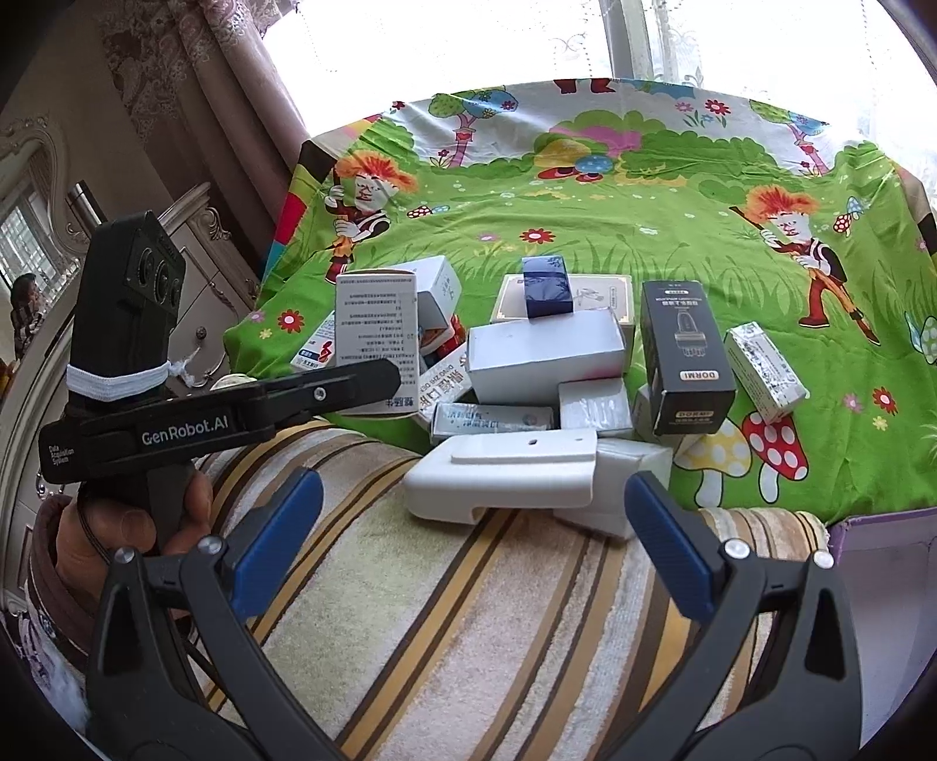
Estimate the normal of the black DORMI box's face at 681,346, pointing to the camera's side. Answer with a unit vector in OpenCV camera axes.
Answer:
(-0.28, -0.61, -0.74)
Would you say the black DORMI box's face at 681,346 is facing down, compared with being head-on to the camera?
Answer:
nope
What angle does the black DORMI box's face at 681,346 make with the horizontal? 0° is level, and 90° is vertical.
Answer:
3 degrees
